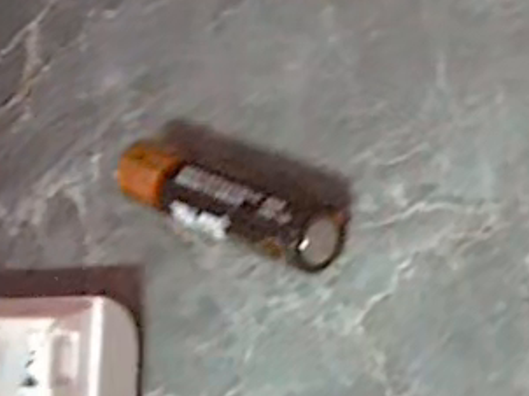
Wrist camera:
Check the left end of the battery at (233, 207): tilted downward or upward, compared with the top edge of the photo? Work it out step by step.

Ends: left (118, 162); right (341, 249)
Result: upward

